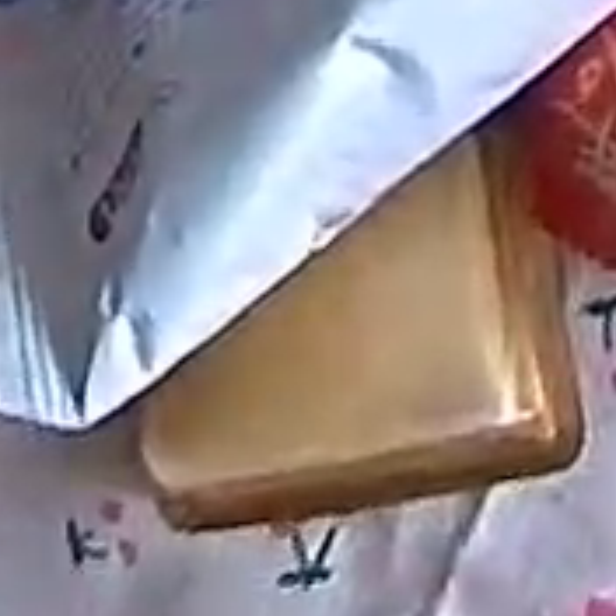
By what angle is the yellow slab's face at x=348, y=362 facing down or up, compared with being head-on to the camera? 11 deg up
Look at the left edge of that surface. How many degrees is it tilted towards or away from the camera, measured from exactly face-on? 35 deg away from the camera
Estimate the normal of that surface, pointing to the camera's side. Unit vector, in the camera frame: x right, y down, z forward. x=-0.57, y=-0.18, z=-0.80
